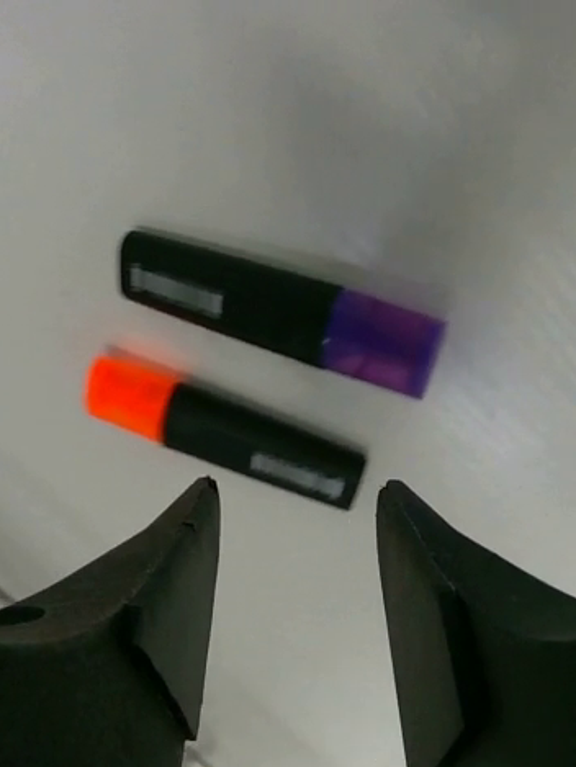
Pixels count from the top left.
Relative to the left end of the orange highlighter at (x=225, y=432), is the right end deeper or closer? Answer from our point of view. closer
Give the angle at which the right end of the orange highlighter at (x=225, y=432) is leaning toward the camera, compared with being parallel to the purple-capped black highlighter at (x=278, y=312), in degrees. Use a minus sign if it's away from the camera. -6
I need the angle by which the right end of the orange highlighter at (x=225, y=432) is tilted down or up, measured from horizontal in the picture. down by 22 degrees
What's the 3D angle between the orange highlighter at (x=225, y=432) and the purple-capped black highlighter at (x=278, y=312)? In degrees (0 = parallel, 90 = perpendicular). 6 degrees
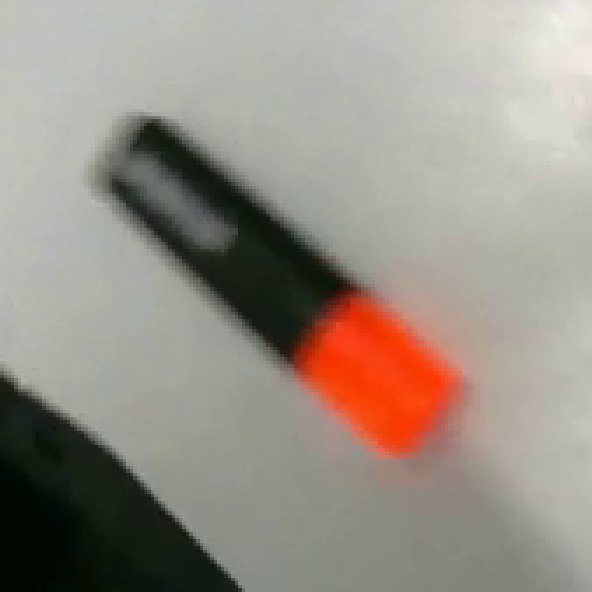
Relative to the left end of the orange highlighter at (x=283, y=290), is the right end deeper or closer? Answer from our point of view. closer
